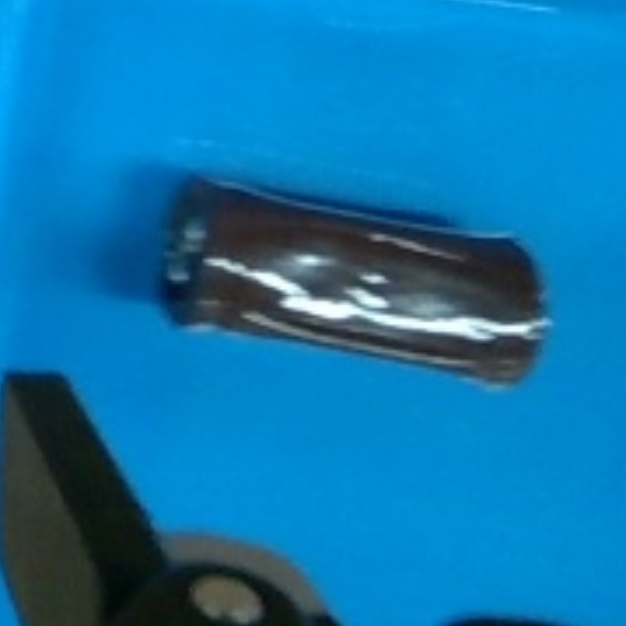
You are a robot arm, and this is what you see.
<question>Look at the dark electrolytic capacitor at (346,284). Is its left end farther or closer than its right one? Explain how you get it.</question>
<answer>Ends: left (167,244); right (546,330)
Axis, right to left (right, down, forward): [-0.93, -0.18, -0.32]
Result: closer</answer>
